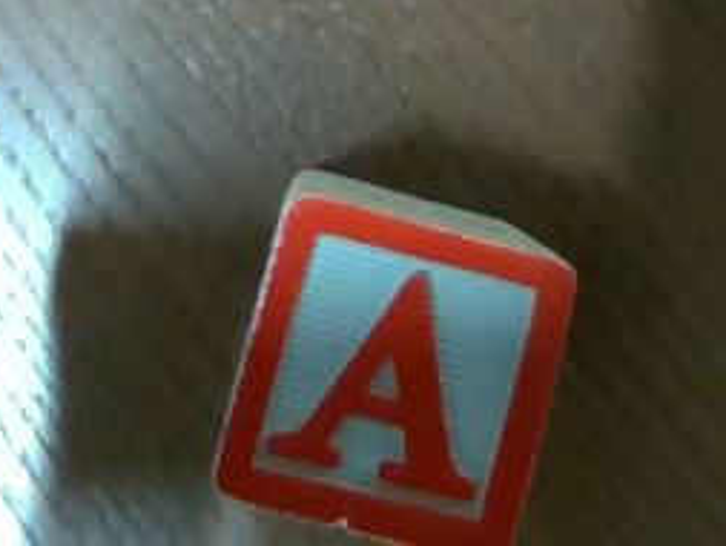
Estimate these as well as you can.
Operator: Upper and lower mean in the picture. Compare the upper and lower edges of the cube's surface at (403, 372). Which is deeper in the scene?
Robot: lower
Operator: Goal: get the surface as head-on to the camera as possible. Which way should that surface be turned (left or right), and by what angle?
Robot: turn it left by 6 degrees
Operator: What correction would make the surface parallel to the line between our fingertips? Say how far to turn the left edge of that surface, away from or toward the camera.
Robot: turn it away from the camera by 4 degrees
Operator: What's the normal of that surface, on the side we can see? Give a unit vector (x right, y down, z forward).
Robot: x=0.06, y=0.17, z=-0.98
